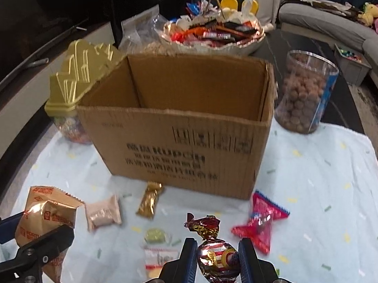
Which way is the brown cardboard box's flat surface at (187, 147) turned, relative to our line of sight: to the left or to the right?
left
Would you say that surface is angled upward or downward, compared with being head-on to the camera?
down
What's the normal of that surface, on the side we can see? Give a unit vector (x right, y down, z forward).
[-0.29, 0.72, -0.63]
